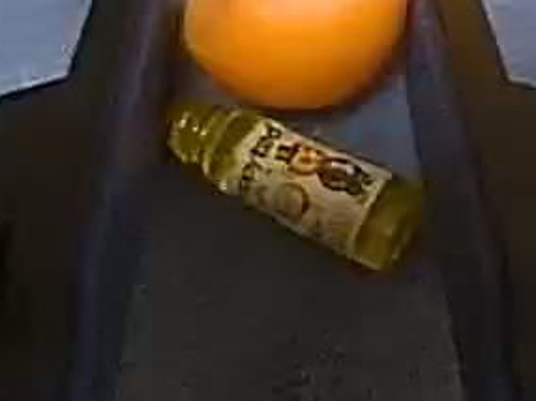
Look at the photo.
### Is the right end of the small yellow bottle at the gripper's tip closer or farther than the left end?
closer

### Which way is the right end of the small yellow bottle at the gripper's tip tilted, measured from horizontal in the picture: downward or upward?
down

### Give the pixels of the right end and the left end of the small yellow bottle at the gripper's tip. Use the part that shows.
(413, 240) and (169, 117)

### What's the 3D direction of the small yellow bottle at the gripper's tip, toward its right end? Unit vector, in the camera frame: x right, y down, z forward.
x=0.86, y=0.46, z=-0.23

